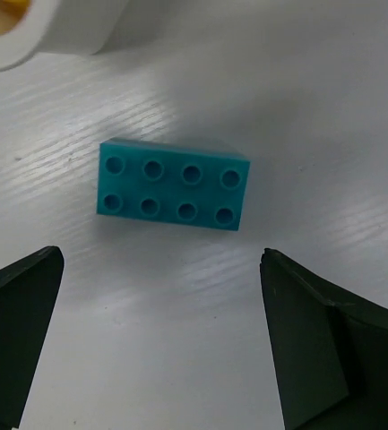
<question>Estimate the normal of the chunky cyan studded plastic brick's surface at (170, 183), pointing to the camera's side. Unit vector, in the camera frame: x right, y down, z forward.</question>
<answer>[0.01, 0.30, -0.95]</answer>
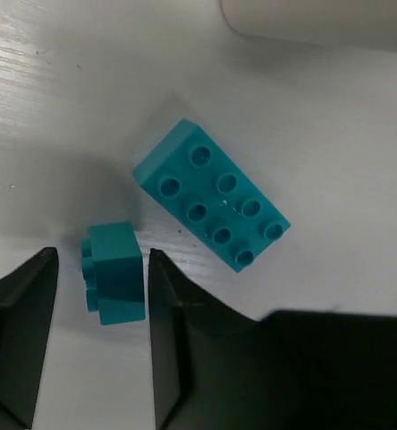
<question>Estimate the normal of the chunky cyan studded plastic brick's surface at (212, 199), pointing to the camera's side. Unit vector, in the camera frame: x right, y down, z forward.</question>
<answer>[0.35, 0.37, -0.86]</answer>
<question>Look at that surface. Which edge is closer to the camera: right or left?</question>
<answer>The left edge.</answer>
